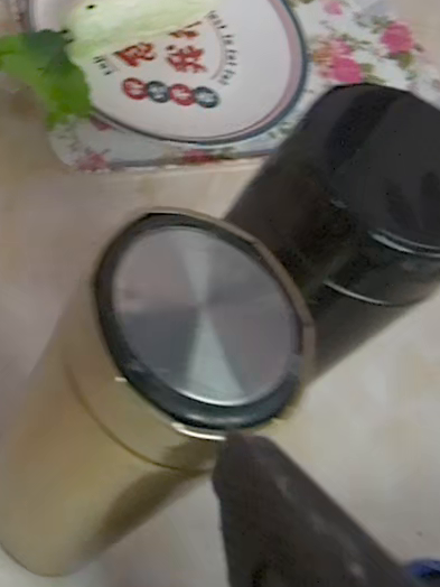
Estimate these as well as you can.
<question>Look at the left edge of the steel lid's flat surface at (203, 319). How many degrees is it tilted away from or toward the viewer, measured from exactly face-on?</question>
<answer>Toward by 22 degrees.</answer>
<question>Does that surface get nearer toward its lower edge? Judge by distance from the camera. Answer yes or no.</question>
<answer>Yes.</answer>
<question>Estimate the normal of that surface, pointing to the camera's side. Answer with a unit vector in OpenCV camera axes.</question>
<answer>x=0.36, y=-0.40, z=-0.84</answer>
